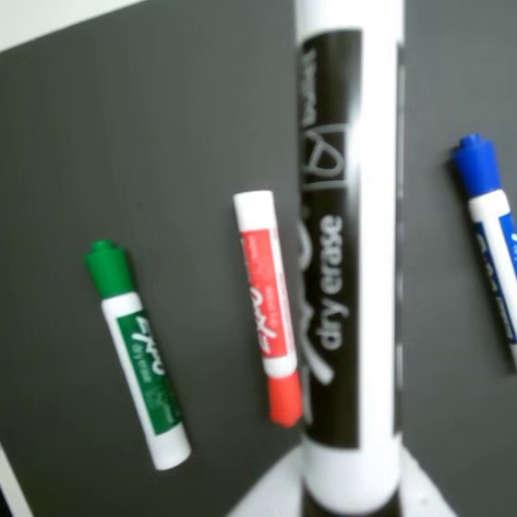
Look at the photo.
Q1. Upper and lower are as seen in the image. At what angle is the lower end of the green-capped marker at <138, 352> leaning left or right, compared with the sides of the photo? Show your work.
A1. Ends: lower <178, 465>; upper <99, 240>
Result: 19° right

